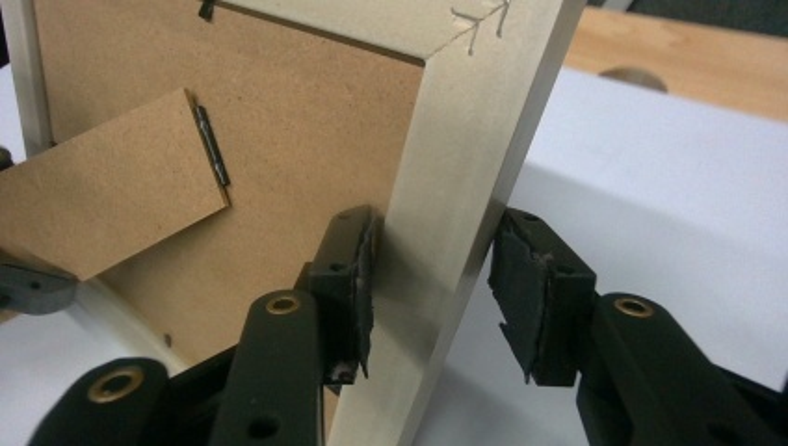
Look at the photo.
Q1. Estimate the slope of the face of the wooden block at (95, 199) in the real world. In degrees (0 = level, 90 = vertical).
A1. 40 degrees

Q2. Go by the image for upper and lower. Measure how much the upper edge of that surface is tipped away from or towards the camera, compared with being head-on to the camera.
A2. towards by 3 degrees

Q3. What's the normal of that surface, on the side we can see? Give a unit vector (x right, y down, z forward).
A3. x=0.08, y=0.09, z=-0.99

